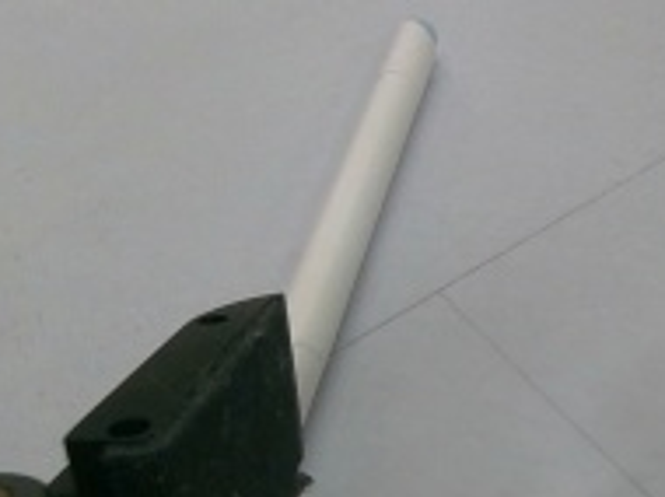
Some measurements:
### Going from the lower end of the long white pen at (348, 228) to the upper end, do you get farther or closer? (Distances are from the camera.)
Farther.

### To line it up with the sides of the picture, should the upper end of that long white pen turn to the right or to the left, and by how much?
Turn it 20 degrees to the left.

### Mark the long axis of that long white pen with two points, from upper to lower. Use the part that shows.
(422, 23) and (280, 418)

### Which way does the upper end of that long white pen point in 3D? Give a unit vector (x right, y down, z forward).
(0.28, -0.72, 0.63)

